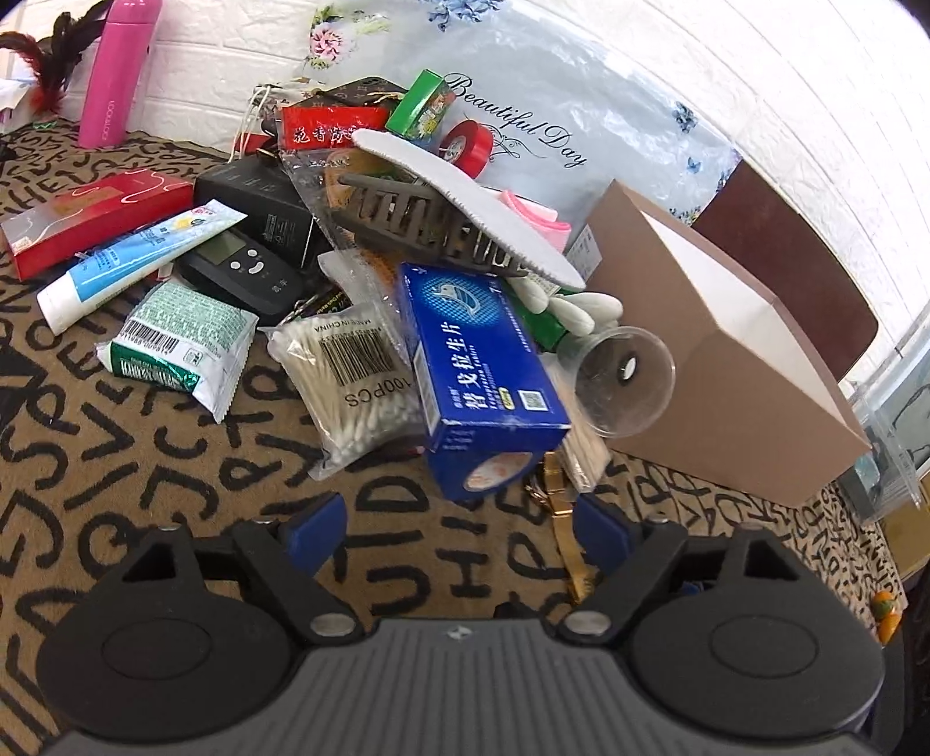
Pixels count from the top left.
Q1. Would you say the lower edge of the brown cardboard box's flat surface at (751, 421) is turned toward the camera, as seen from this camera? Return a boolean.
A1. false

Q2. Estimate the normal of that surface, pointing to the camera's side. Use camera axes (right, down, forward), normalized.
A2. (-0.07, 0.71, -0.70)

